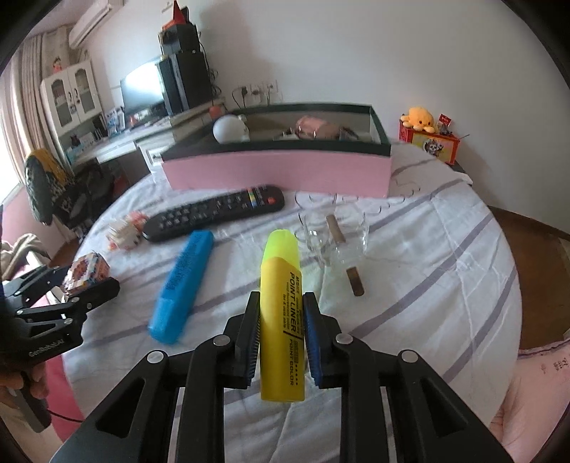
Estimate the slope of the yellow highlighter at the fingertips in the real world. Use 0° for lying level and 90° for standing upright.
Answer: 8°.
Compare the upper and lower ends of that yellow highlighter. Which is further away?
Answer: Upper.
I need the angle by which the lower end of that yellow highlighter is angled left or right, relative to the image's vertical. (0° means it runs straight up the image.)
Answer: 1° right.
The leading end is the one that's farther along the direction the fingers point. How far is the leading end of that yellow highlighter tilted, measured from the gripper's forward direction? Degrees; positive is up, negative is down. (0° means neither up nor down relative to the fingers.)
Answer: 38
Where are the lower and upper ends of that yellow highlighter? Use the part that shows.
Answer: (284, 401) and (280, 229)
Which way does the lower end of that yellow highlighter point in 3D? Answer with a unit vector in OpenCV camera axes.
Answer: x=0.03, y=0.76, z=-0.65
